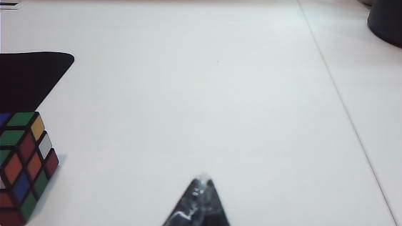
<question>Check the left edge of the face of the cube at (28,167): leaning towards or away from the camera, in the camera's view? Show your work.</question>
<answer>Normal (right, down, forward): x=0.99, y=-0.02, z=-0.10
Result: towards</answer>
